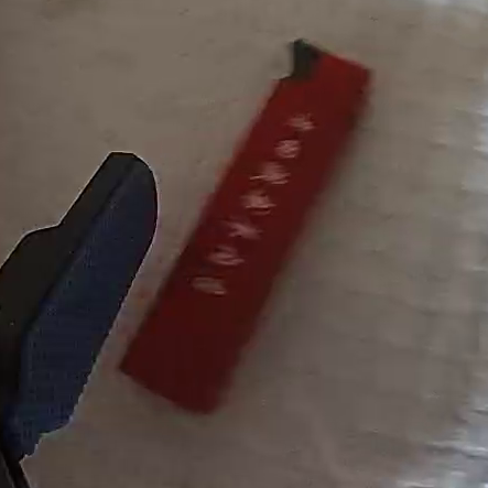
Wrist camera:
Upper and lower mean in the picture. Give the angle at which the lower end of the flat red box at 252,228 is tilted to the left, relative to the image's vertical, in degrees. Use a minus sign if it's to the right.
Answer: 27
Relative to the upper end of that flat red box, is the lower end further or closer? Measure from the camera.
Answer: closer
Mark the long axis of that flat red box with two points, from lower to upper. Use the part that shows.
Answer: 163,400 and 342,54
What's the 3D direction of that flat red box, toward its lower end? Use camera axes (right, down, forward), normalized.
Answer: (-0.45, 0.87, -0.22)
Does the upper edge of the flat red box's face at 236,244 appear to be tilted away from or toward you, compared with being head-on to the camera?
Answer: away
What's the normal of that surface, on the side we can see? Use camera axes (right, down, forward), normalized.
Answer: (-0.12, -0.29, -0.95)
